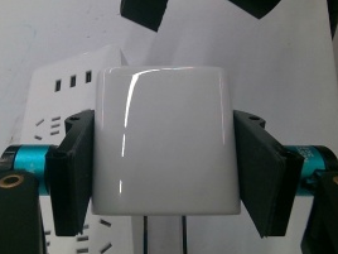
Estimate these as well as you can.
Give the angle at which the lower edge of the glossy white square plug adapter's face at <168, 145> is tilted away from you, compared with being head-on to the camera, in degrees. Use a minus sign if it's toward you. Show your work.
Normal (right, down, forward): x=0.08, y=-0.28, z=-0.96
Result: -12

